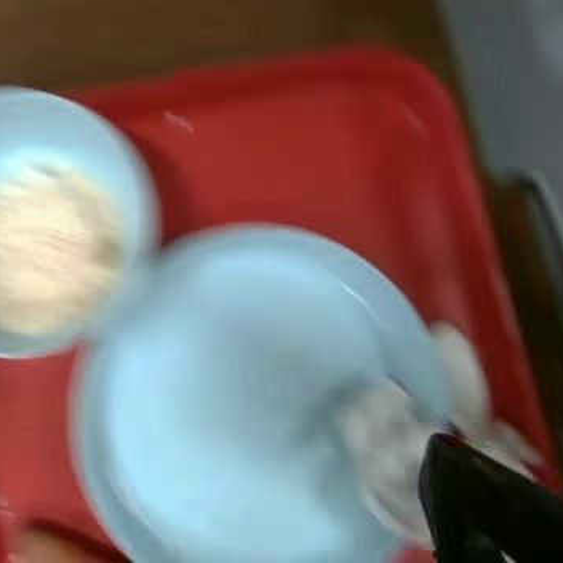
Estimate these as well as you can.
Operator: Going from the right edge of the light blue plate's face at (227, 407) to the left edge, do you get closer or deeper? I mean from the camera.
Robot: closer
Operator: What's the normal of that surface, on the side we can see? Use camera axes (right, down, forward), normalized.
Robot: (0.31, -0.09, -0.95)
